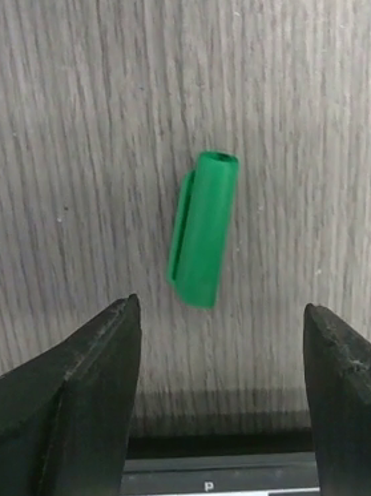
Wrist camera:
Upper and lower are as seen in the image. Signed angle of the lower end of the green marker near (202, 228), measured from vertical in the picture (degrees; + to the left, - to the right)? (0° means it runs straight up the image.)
10
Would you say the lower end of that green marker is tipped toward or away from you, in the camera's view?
away
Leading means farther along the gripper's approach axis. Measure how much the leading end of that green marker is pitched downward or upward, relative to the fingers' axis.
61 degrees up
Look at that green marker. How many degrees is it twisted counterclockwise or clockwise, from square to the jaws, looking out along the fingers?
12 degrees CW
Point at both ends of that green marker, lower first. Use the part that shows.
(188, 304) and (215, 151)
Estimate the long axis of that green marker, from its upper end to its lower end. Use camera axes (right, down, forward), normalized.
[-0.16, 0.91, 0.37]
